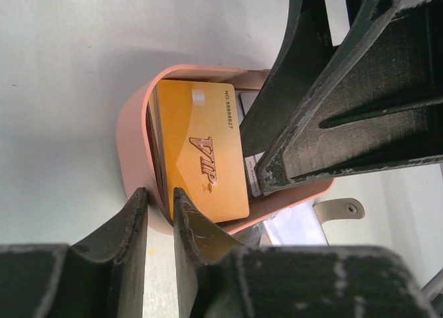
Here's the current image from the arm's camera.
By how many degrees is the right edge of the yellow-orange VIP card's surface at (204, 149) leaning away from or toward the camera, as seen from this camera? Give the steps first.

Normal (right, down, forward): [0.57, -0.10, -0.82]
Result: 31° away

